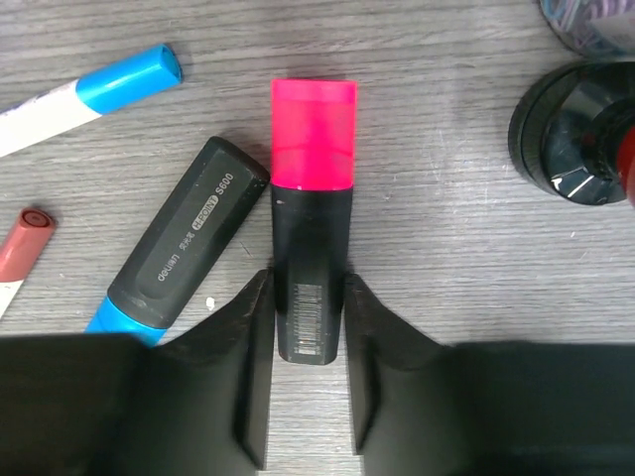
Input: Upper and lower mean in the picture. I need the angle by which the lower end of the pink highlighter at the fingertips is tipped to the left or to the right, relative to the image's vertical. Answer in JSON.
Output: {"direction": "left", "degrees": 2}
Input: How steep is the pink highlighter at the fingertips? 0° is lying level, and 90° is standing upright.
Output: 1 degree
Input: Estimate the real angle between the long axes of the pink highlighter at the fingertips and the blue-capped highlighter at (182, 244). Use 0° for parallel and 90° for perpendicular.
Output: 36 degrees
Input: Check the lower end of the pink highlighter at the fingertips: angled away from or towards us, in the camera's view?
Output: Away
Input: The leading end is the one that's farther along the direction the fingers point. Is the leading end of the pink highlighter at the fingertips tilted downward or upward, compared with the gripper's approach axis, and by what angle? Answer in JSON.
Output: {"direction": "up", "degrees": 63}
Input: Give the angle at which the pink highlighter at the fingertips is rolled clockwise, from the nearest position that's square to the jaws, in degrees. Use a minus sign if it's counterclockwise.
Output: 2
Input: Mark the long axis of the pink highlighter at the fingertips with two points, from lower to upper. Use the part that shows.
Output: (305, 364) and (316, 80)
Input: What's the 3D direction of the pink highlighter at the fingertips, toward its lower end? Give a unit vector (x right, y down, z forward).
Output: x=-0.04, y=0.92, z=0.40
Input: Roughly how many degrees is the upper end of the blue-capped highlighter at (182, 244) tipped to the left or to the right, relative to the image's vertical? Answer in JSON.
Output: {"direction": "right", "degrees": 35}
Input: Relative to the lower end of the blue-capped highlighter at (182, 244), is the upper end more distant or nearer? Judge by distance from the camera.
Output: Nearer
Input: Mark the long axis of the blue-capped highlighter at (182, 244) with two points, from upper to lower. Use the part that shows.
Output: (246, 154) and (111, 345)
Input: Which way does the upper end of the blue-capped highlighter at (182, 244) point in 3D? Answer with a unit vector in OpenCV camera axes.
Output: x=0.62, y=-0.75, z=-0.25
